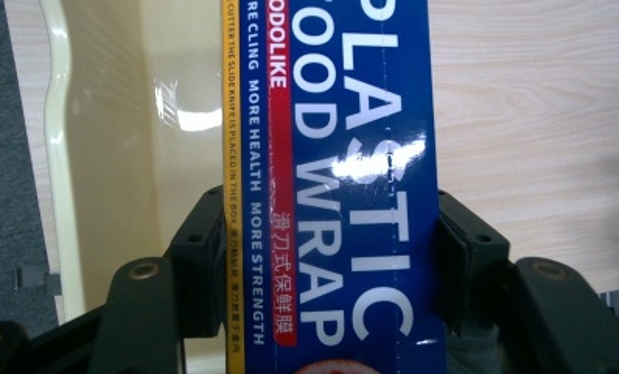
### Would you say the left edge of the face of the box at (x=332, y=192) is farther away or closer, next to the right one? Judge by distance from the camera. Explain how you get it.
Normal (right, down, forward): (0.12, -0.08, -0.99)
Result: Closer

